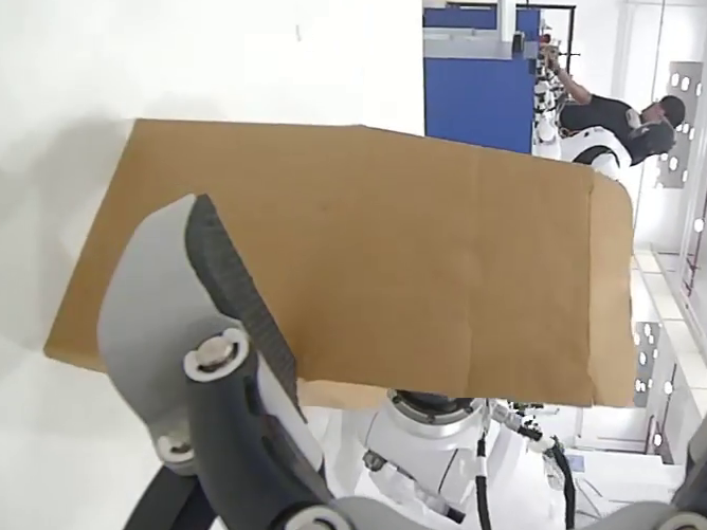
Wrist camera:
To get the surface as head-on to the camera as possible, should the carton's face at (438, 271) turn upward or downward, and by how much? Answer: turn it down by 14°
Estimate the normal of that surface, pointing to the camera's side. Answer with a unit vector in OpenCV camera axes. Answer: x=-0.23, y=-0.26, z=-0.94
